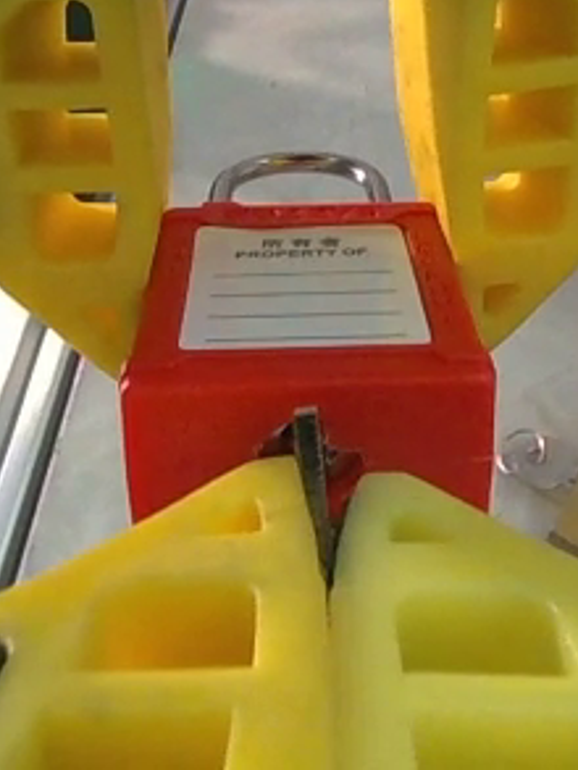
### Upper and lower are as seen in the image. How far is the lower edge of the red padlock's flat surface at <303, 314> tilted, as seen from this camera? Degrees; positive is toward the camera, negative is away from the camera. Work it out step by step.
Normal (right, down, forward): x=-0.04, y=-0.82, z=-0.57
Result: 59

